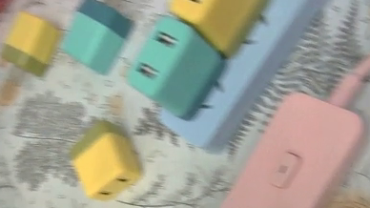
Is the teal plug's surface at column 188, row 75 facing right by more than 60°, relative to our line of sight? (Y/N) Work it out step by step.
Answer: Normal (right, down, forward): x=0.68, y=0.38, z=-0.63
Result: N
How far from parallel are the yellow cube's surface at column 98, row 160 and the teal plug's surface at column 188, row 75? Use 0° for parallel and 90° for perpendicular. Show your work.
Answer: Normal (right, down, forward): x=-0.45, y=-0.29, z=-0.84
Other normal: x=0.68, y=0.38, z=-0.63
Result: 84°
